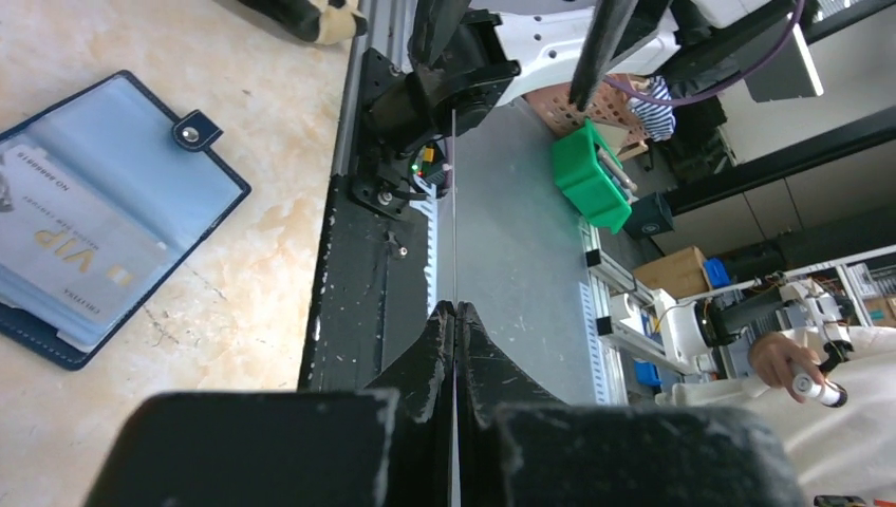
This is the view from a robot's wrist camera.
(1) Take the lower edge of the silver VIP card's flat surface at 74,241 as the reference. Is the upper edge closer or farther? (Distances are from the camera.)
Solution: Farther
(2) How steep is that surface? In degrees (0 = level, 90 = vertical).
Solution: 2°
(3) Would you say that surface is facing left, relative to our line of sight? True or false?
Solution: False
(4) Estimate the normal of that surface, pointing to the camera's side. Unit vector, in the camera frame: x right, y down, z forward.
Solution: [0.77, -0.31, -0.56]
